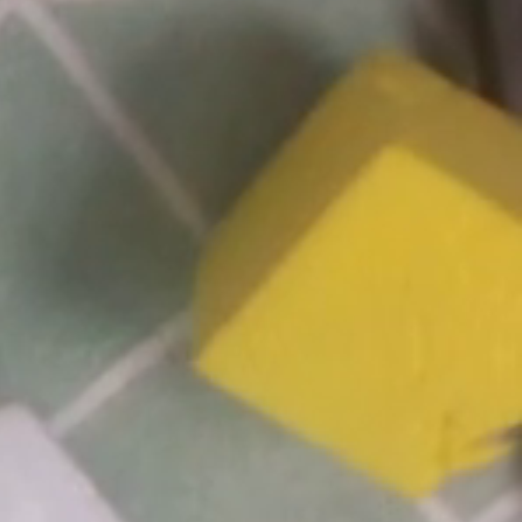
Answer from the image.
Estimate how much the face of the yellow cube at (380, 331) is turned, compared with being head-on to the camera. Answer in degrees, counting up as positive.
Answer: -29
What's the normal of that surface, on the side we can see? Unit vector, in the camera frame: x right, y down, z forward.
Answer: (-0.03, 0.46, -0.89)
